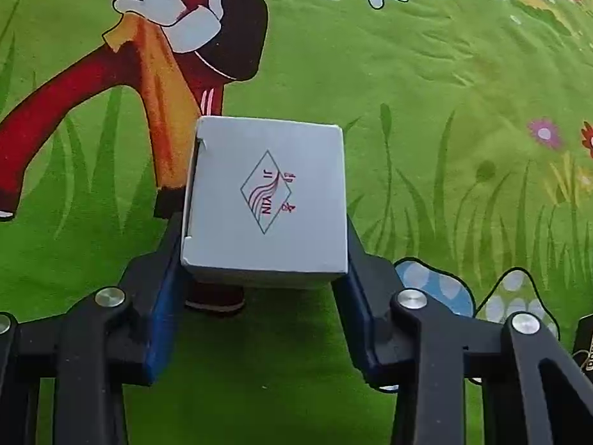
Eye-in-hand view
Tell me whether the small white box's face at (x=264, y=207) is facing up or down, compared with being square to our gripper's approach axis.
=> Up.
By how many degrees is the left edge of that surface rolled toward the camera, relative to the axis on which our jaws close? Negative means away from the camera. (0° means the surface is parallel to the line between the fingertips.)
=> 5
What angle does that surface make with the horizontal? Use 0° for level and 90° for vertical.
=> 2°.
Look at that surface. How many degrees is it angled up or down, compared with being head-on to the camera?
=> Up by 15°.
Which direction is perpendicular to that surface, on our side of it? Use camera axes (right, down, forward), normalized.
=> [0.19, -0.22, -0.96]
